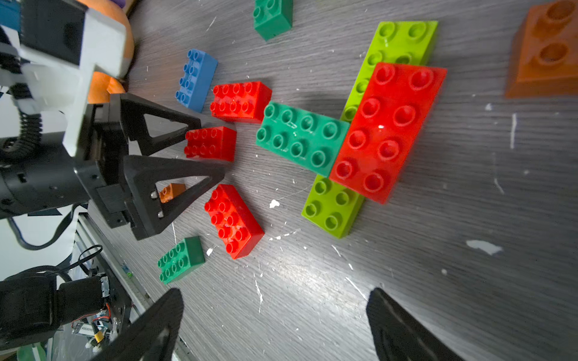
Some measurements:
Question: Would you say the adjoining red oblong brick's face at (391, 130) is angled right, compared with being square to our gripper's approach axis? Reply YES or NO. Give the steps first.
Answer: Normal (right, down, forward): x=-0.50, y=-0.09, z=-0.86
Fingers: x=-0.04, y=-0.44, z=0.90
Result: NO

